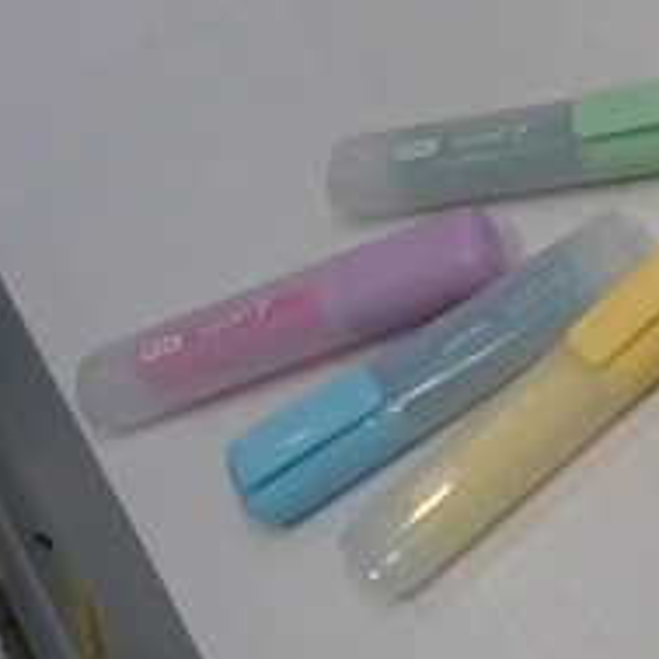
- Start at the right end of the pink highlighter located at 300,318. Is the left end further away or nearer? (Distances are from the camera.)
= further away
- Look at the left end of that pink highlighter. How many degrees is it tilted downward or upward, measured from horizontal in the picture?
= down by 22°
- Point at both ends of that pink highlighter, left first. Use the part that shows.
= 77,406 and 500,239
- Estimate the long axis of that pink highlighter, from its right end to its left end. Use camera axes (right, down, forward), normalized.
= [-0.80, 0.38, 0.48]
